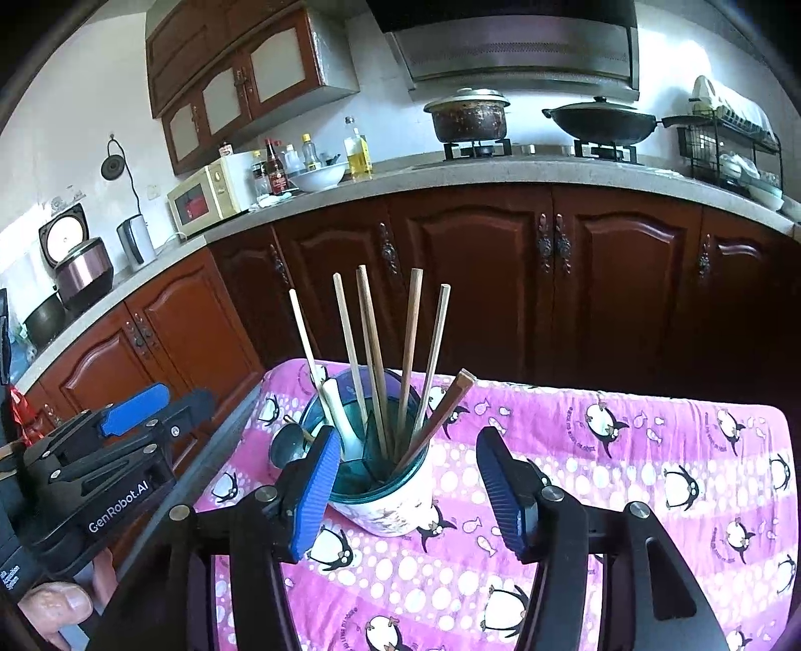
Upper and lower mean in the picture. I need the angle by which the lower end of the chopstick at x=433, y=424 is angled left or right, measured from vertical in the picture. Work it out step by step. Ends: lower x=394, y=475; upper x=469, y=372
Result: 36° left.
